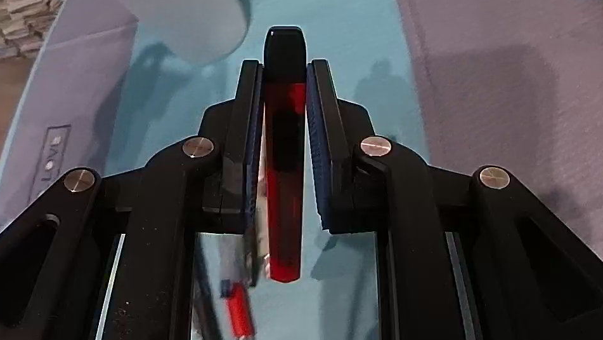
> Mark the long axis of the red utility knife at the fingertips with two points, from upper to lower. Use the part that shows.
<283, 26> and <286, 283>
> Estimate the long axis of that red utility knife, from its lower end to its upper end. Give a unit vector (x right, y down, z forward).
x=-0.01, y=-0.91, z=-0.41
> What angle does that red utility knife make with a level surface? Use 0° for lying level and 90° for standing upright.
38°
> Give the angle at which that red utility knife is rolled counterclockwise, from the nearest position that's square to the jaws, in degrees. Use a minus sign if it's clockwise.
1
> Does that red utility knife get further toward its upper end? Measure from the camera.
no
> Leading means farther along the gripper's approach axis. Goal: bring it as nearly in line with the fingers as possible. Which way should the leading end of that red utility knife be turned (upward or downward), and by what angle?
turn it downward by 70°
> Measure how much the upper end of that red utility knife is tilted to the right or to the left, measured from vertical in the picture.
to the left by 1°
